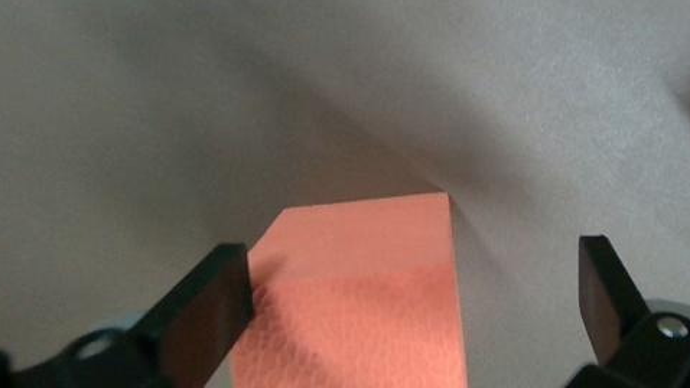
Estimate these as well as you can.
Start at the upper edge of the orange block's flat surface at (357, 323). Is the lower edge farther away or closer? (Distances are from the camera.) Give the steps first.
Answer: Normal (right, down, forward): (-0.17, 0.18, -0.97)
Result: farther away
